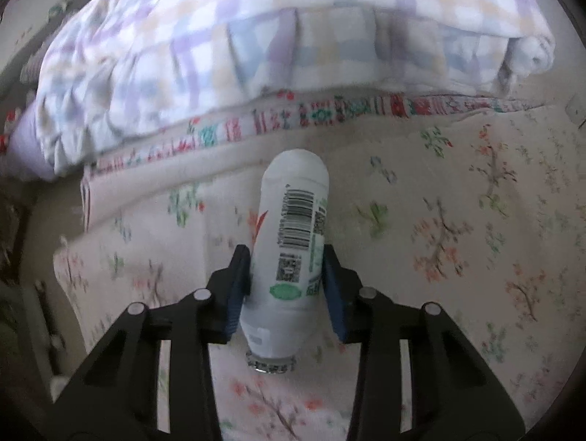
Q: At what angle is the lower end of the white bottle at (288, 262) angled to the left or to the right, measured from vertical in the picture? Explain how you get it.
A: Ends: lower (274, 373); upper (300, 149)
Result: Left by 7 deg.
